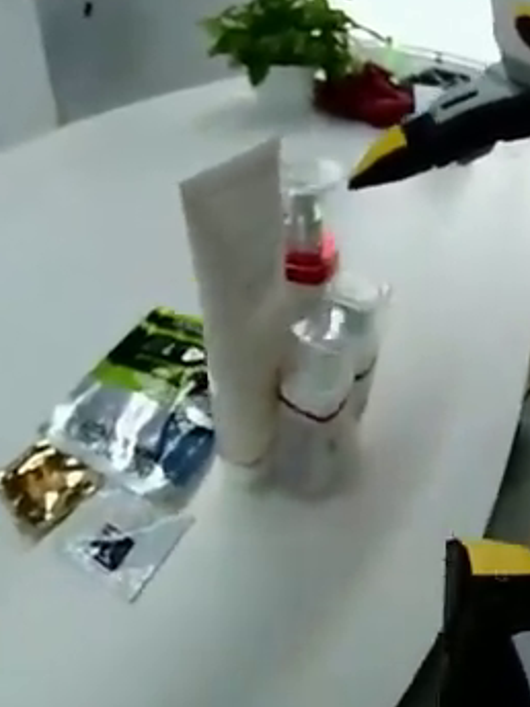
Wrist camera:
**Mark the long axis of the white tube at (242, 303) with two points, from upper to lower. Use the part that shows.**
(233, 141) and (245, 465)

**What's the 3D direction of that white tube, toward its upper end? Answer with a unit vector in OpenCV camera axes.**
(0.01, -0.77, -0.63)

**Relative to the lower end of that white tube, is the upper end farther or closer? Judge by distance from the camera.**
closer

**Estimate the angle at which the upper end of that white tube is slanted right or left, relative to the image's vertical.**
left by 2°

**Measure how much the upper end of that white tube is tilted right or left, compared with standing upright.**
0°

